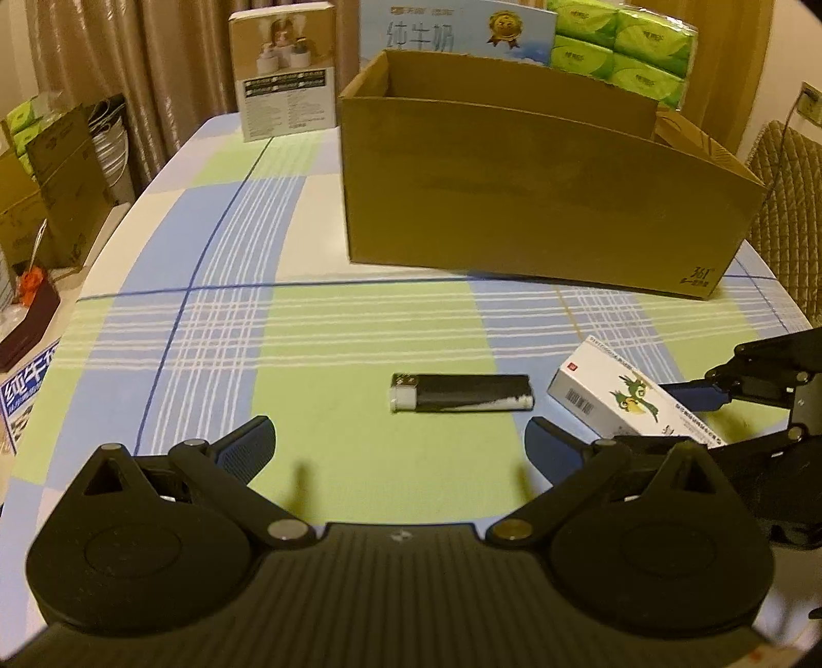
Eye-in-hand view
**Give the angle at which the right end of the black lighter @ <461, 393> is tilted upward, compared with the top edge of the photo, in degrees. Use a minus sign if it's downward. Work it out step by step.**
Ends: right <534, 393>; left <389, 393>
Result: 0

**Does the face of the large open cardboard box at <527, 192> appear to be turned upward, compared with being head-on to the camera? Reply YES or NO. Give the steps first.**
Normal (right, down, forward): (-0.05, 0.78, -0.62)
Result: NO

